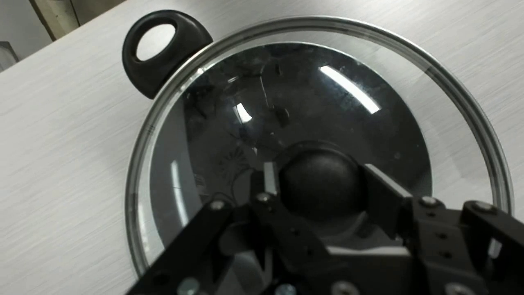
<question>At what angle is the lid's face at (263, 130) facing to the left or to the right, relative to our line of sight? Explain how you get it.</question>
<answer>Normal (right, down, forward): x=-0.07, y=-0.14, z=-0.99
Result: 4 degrees left</answer>
